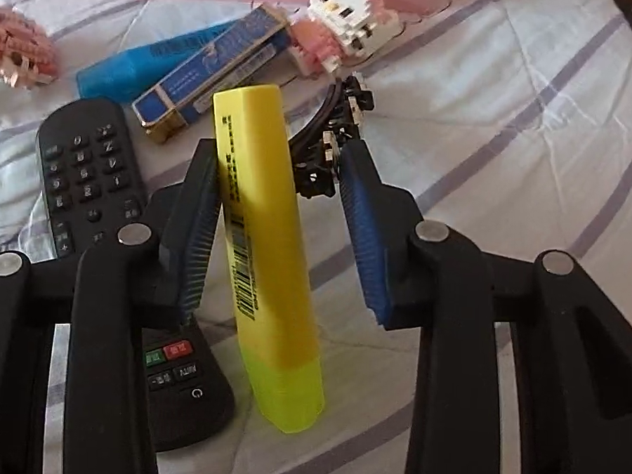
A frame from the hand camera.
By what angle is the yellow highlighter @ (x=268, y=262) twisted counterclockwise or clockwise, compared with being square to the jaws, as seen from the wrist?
9° counterclockwise
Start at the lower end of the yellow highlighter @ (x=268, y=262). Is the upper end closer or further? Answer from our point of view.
Closer
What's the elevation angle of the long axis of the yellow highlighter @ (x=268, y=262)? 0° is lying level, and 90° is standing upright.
34°
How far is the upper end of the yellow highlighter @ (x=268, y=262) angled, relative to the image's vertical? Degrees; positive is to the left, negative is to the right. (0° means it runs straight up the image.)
9
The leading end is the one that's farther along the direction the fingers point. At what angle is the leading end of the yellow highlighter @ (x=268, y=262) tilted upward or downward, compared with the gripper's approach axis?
62° upward
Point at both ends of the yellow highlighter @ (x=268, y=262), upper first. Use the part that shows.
(x=243, y=87) and (x=297, y=432)
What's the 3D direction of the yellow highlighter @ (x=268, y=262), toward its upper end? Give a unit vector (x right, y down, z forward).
(-0.14, -0.97, -0.22)
